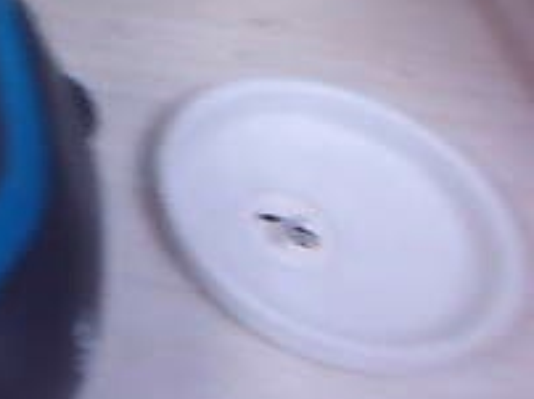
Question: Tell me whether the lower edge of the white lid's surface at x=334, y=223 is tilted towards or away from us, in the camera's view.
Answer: towards

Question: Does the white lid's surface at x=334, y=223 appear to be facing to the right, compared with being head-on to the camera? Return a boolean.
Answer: true

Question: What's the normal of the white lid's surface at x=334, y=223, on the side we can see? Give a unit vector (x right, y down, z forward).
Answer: (0.28, -0.58, -0.77)

